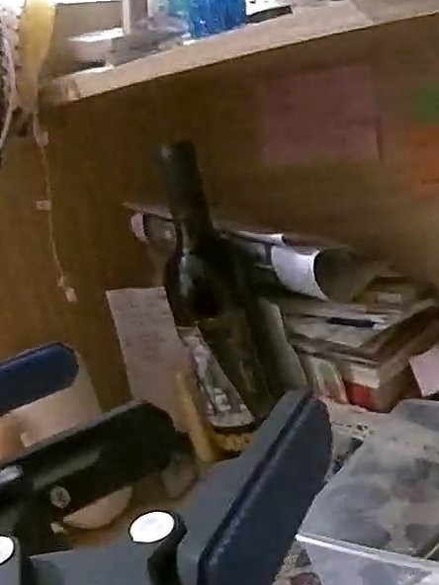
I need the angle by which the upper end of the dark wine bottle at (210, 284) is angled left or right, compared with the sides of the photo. 19° left
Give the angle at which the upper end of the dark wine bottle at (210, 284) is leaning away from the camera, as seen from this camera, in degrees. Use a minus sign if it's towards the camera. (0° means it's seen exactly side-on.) -2
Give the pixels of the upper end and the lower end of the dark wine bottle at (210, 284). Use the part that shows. (167, 144) and (264, 420)
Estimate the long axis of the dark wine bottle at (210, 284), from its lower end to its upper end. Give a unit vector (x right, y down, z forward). (-0.35, -0.94, -0.05)
